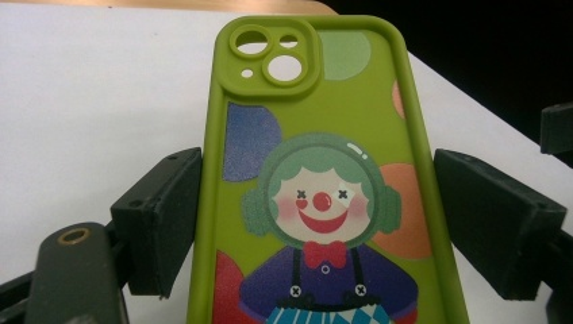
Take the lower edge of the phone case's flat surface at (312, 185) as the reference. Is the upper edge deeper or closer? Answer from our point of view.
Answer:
Deeper
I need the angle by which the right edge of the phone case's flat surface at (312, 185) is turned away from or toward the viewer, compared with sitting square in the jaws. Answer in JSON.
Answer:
{"direction": "none", "degrees": 0}
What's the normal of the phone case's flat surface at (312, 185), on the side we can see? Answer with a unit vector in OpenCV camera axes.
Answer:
(0.01, -0.39, -0.92)
